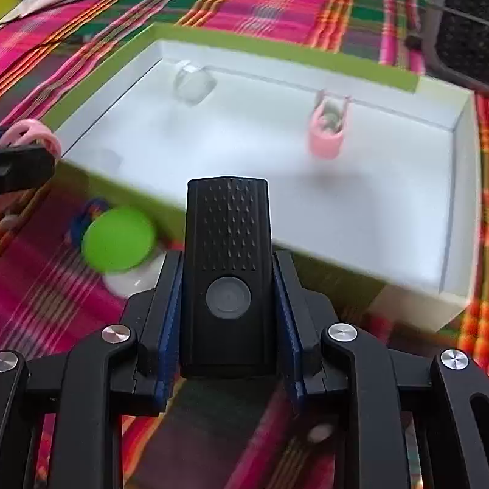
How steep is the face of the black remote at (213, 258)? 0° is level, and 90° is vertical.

9°

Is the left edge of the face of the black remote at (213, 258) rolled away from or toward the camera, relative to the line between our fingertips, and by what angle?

3° away

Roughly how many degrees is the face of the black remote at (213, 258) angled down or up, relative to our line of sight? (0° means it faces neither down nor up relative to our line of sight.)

19° up

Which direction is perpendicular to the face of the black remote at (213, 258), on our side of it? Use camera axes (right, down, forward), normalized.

(0.01, -0.36, -0.93)

